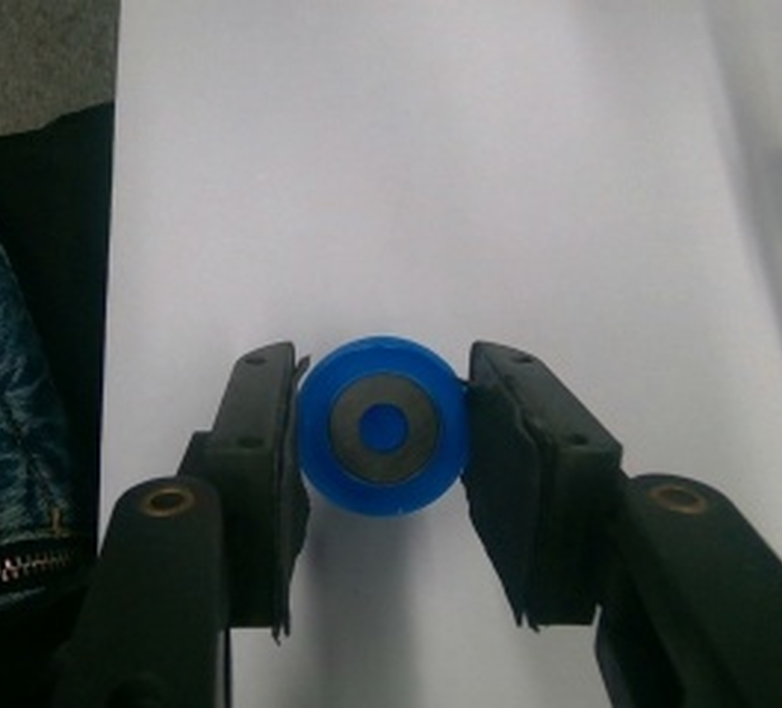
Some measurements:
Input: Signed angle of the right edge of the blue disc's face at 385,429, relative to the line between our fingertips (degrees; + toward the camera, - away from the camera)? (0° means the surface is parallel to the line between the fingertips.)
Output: 0
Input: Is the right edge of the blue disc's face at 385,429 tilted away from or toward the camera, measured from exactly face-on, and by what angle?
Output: away from the camera by 5°
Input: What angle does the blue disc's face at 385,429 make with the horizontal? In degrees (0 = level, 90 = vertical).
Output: 13°
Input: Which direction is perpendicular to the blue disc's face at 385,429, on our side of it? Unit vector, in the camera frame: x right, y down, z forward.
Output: (0.10, -0.01, -0.99)
